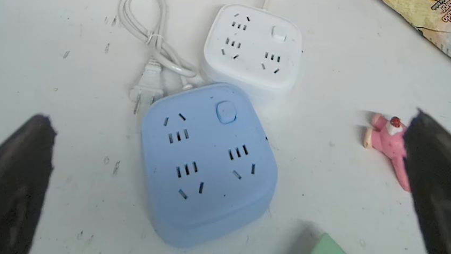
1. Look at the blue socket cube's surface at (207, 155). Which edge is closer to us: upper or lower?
lower
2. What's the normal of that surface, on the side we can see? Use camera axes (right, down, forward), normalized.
(0.14, -0.51, -0.85)
